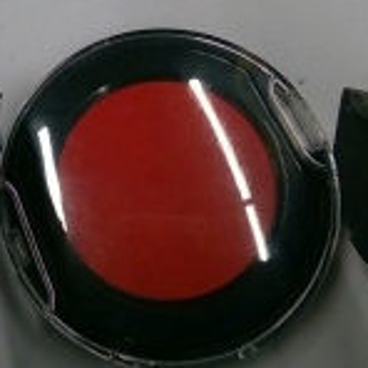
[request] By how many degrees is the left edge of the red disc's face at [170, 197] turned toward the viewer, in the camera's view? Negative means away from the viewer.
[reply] 4
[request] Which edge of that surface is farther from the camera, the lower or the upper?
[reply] The upper edge.
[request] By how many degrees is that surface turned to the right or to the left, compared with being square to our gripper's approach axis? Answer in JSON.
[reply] {"direction": "left", "degrees": 2}
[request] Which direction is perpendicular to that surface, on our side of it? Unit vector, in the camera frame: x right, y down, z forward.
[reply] (0.10, -0.18, -0.98)
